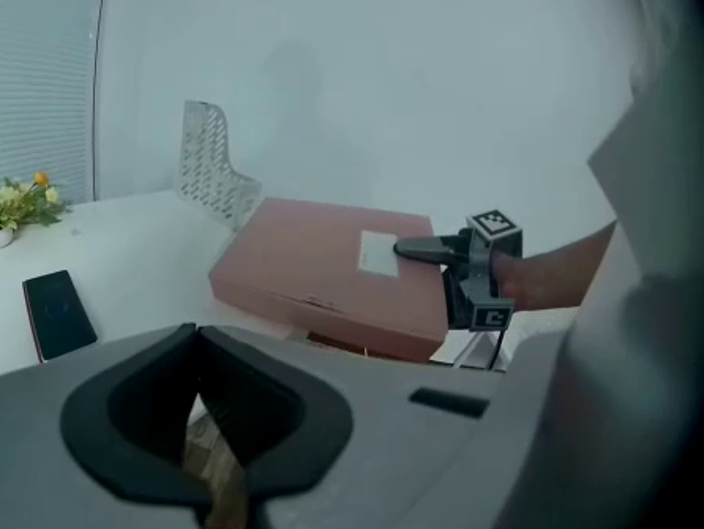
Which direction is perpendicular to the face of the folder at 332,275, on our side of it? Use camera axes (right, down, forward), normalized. x=0.22, y=-0.66, z=-0.72
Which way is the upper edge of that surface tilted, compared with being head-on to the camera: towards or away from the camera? Away.
